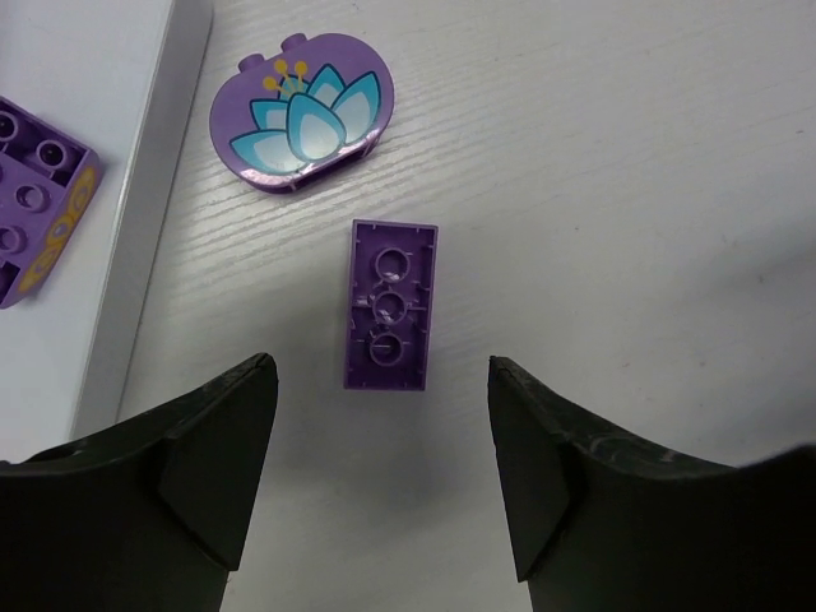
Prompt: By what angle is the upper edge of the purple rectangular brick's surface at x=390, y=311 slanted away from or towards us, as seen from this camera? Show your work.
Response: Normal (right, down, forward): (0.11, 0.11, -0.99)
Result: 7° towards.

